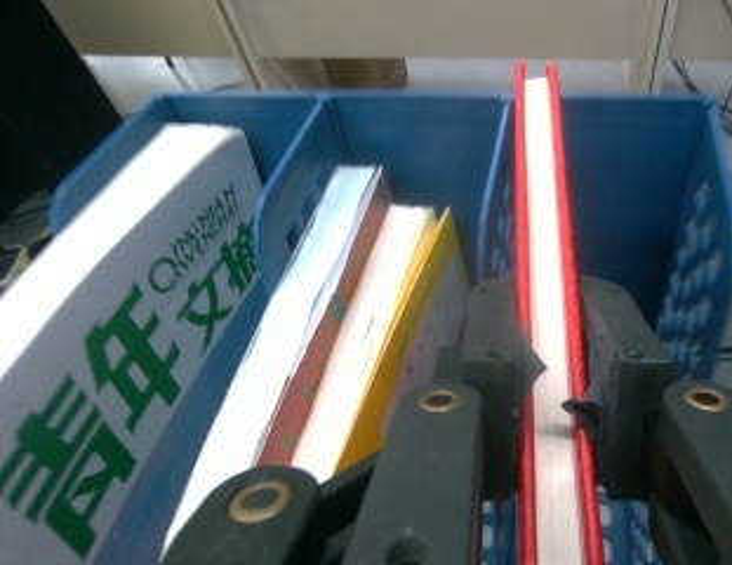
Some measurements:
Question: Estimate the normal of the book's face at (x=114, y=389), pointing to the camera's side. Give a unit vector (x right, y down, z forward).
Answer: (0.93, 0.04, -0.37)

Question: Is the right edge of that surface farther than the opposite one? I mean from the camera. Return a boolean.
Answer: true

